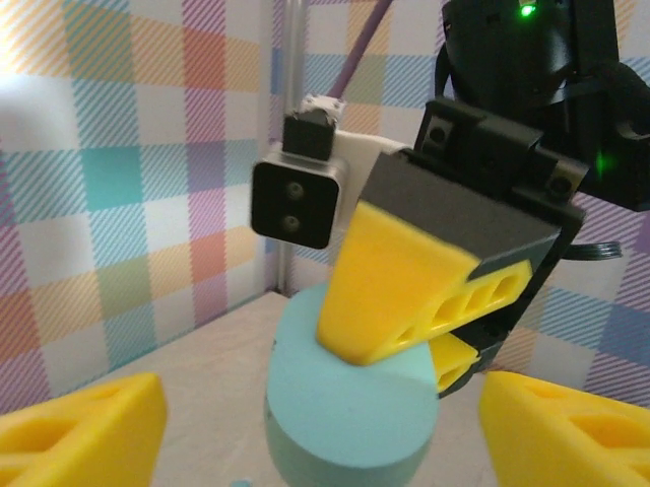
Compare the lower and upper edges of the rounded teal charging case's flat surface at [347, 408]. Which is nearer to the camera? Lower
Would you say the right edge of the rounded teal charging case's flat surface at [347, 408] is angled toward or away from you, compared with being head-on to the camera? Away
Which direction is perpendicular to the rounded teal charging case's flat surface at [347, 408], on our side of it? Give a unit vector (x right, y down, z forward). (0.15, -0.77, -0.62)
